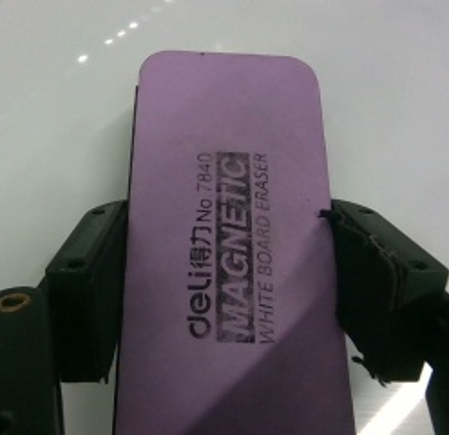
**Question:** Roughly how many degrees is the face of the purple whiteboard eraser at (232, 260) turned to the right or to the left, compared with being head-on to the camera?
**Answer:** To the right by 9 degrees.

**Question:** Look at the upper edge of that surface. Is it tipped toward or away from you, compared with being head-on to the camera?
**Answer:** Away from me.

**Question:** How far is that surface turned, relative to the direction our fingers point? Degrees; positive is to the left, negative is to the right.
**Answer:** -4

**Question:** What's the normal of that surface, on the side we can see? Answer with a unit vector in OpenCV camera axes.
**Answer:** (0.14, -0.33, -0.93)

